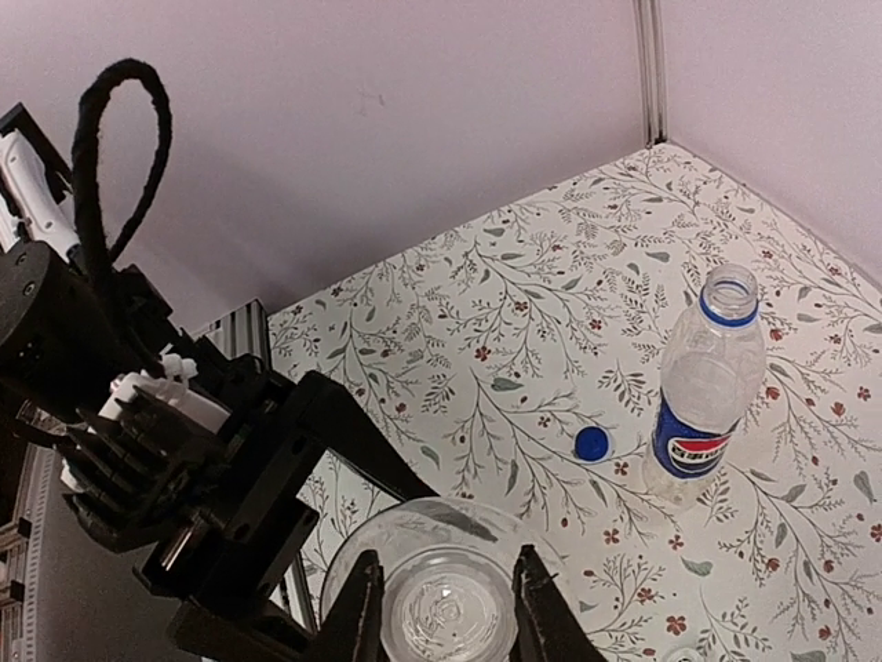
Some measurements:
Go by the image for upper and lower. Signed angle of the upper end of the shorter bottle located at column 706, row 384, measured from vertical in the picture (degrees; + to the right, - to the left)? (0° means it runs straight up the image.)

16

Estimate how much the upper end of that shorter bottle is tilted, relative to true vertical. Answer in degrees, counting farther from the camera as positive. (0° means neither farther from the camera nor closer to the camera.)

8

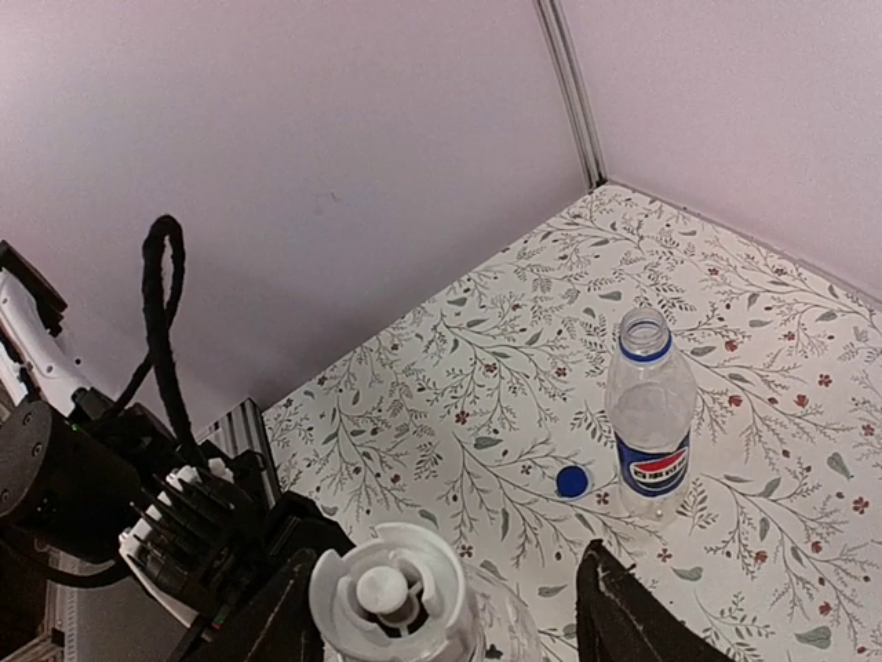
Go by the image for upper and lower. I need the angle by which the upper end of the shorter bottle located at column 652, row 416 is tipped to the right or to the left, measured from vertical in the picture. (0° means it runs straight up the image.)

2° to the left

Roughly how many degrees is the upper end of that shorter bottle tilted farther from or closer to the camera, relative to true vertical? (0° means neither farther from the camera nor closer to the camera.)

8° farther from the camera

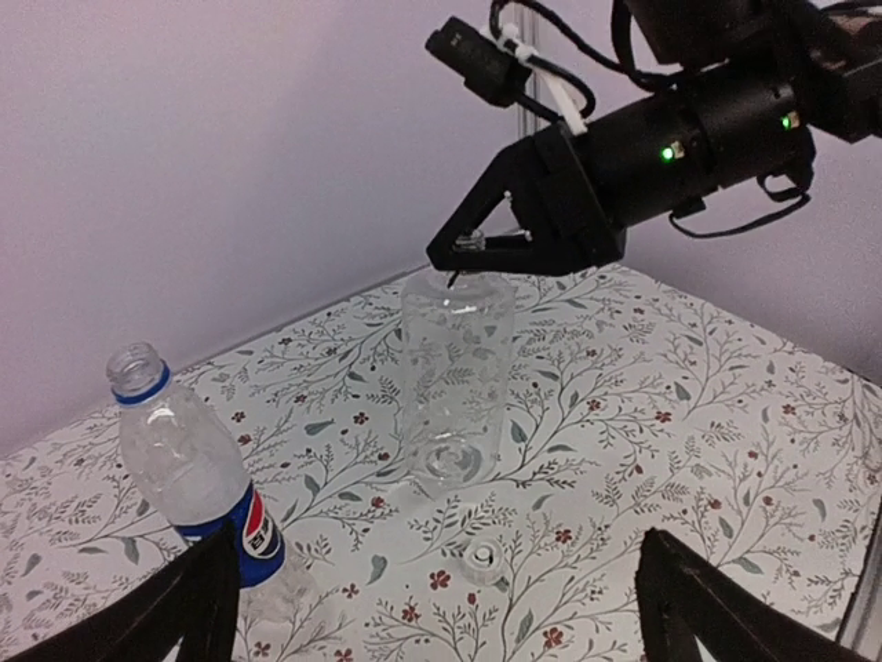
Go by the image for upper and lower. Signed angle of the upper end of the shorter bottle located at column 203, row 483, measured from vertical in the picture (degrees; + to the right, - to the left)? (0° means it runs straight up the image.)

-36

